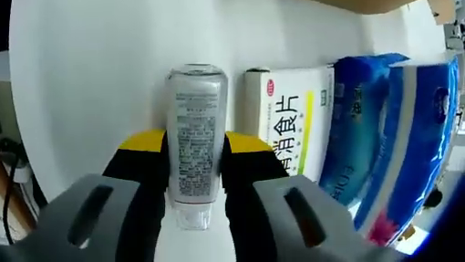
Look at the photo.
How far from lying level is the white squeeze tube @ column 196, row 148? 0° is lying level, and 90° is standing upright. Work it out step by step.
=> Ends: lower column 190, row 229; upper column 199, row 64
Axis, upper to lower (right, down, forward): (-0.07, 0.93, 0.35)
Up: (0.27, 0.33, -0.90)
Result: 2°
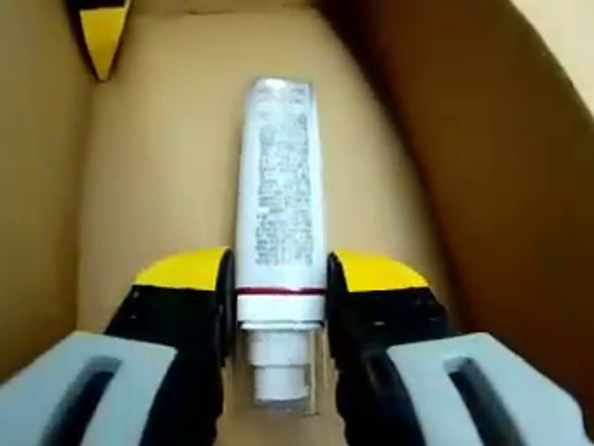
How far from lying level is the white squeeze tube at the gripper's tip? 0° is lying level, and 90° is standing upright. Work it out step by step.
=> Ends: lower column 281, row 412; upper column 279, row 79
Axis, upper to lower (right, down, forward): (0.03, 0.95, -0.30)
Up: (0.12, -0.32, -0.94)
Result: 1°
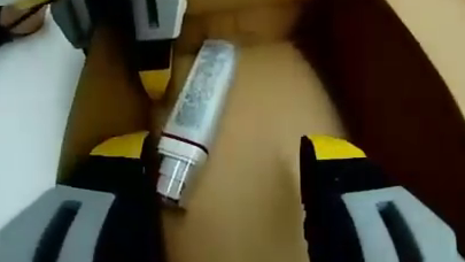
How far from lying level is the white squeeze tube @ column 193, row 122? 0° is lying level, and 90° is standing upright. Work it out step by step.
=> Ends: upper column 221, row 40; lower column 165, row 203
Axis, lower to upper (right, down, forward): (0.23, -0.93, 0.30)
Up: (-0.05, -0.38, -0.92)
Result: 4°
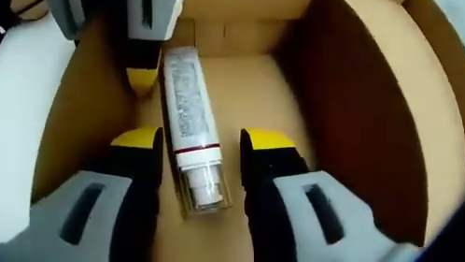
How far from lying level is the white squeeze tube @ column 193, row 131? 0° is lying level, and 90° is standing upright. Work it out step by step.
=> Ends: upper column 179, row 47; lower column 209, row 212
Axis, lower to upper (right, down, forward): (-0.25, -0.94, 0.22)
Up: (0.15, -0.31, -0.94)
Result: 3°
